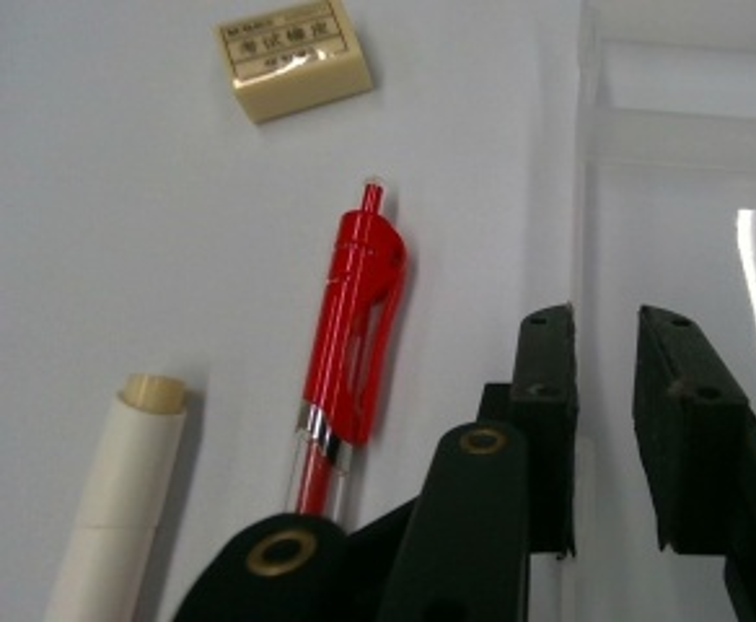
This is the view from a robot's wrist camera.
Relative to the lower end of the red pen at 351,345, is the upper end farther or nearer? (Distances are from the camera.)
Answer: Farther
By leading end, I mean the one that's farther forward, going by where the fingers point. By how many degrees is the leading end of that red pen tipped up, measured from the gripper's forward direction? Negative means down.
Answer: 54
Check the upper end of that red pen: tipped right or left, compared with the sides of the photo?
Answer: Right
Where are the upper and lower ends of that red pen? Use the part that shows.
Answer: 384,183 and 316,518
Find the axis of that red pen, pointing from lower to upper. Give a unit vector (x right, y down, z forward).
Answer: x=0.17, y=-0.95, z=0.28
